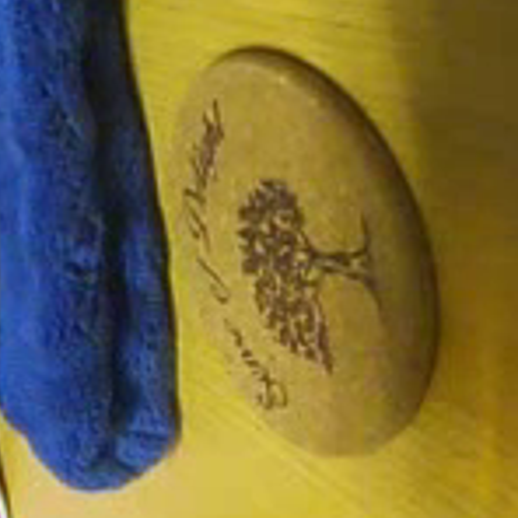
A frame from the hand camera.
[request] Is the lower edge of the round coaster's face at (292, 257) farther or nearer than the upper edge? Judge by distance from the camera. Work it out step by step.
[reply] Normal (right, down, forward): x=-0.81, y=0.36, z=-0.46
Result: Farther
